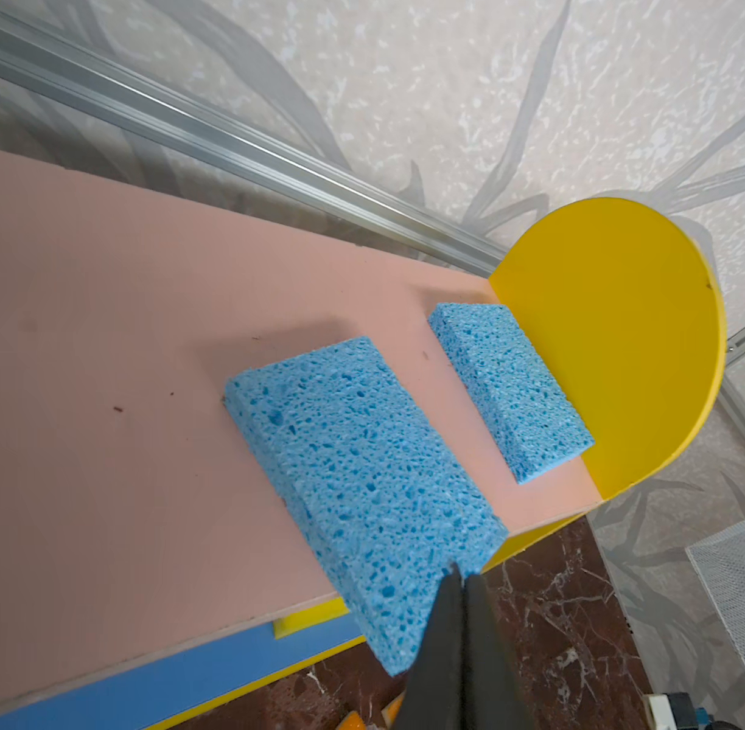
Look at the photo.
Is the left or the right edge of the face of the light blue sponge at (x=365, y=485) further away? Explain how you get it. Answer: Normal (right, down, forward): (0.40, -0.59, -0.70)
Result: right
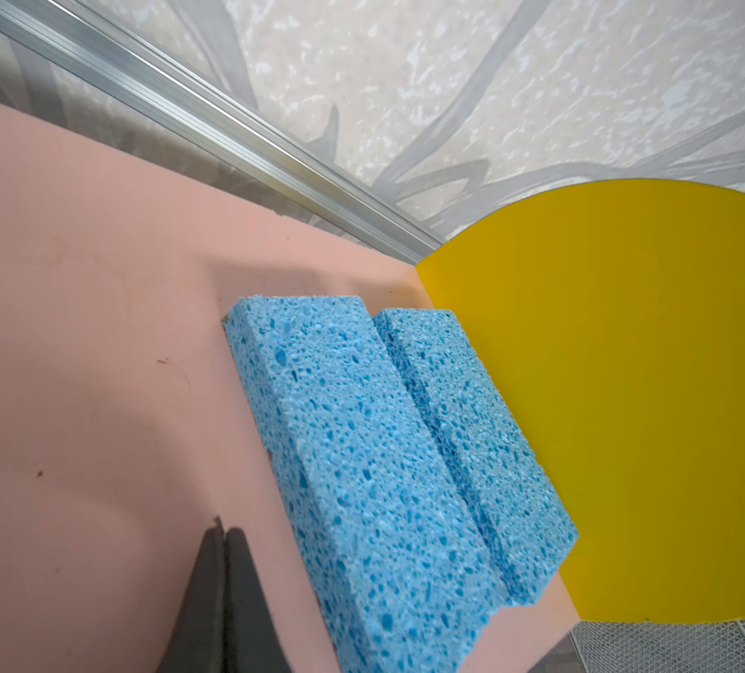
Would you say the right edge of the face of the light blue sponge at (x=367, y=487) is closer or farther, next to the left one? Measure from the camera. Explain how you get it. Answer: Normal (right, down, forward): (0.74, -0.47, -0.49)
Result: farther
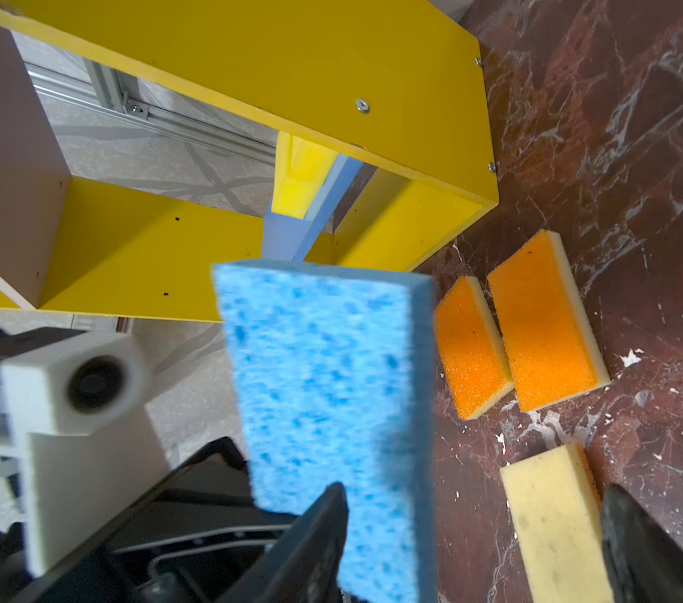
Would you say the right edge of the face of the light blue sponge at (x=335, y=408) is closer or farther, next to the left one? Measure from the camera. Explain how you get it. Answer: Normal (right, down, forward): (-0.62, 0.25, -0.74)
Result: closer
